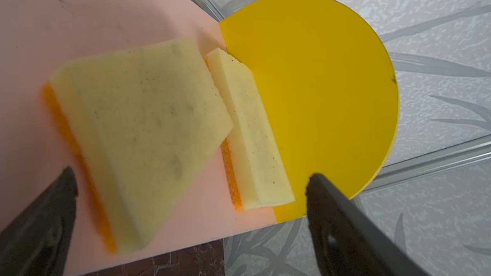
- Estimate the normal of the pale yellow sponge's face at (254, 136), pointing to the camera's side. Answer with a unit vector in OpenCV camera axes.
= (0.86, -0.33, -0.40)
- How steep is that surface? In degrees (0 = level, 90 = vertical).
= 1 degree
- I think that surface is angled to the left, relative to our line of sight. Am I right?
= no
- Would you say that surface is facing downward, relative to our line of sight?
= no
